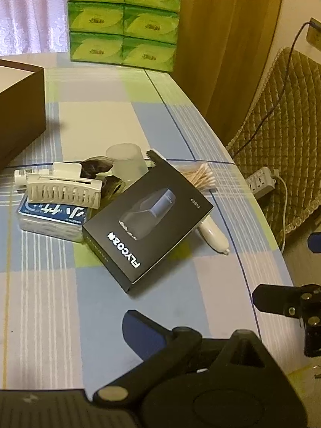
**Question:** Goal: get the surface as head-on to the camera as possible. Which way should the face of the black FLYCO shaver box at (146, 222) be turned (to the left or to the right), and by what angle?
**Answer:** turn it 9 degrees left

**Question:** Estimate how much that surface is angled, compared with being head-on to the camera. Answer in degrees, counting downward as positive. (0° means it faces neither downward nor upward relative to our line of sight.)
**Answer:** -22

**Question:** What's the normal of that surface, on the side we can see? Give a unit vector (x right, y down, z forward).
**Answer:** (0.19, -0.41, -0.89)

